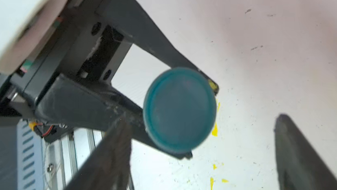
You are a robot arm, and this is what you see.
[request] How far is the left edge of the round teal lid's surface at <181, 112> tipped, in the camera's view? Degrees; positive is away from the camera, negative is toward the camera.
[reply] 6
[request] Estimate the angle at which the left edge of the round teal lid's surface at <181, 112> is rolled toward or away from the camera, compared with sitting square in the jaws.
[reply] 2° away
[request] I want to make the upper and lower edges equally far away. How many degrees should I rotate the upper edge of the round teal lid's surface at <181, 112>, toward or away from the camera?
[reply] turn it 1° toward the camera
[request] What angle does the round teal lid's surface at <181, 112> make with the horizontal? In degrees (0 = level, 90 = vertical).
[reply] 16°
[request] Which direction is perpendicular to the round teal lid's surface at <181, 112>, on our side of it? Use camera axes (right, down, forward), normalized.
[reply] x=-0.15, y=-0.07, z=-0.99
